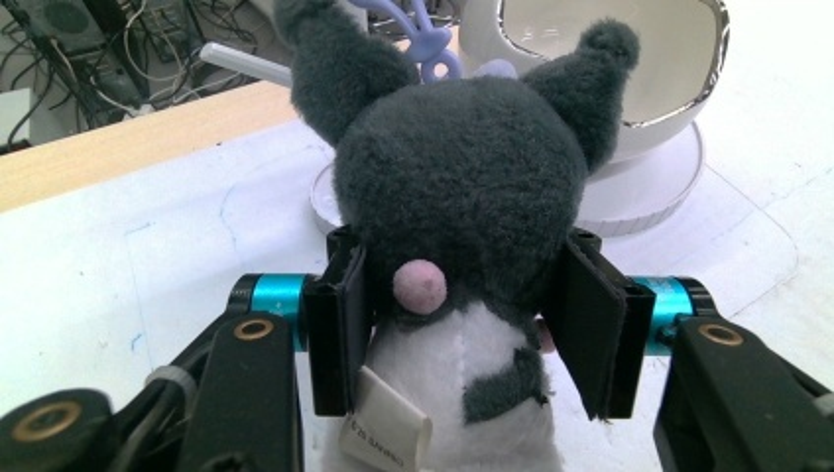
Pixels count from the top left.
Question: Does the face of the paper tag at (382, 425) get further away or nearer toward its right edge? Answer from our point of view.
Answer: nearer

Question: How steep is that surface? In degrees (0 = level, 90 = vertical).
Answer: 45 degrees

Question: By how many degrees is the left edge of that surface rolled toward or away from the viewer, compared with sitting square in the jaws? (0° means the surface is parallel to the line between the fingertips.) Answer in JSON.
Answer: {"direction": "away", "degrees": 29}

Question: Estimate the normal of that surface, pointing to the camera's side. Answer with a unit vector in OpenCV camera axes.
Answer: (-0.49, 0.01, -0.87)

